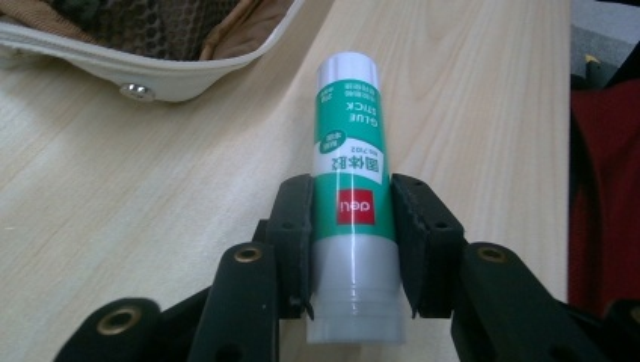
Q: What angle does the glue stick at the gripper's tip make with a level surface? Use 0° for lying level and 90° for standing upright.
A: 1°.
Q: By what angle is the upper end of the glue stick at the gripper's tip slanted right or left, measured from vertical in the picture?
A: 2° left.
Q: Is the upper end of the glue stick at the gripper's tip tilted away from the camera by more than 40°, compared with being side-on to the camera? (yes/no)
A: No.
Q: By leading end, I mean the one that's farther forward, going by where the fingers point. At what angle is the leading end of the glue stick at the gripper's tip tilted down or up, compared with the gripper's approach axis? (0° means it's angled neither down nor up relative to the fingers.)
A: 47° up.
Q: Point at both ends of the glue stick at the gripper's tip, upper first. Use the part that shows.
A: <347, 52> and <357, 342>
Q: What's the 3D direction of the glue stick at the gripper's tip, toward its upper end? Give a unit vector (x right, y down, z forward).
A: [0.01, -0.91, 0.42]
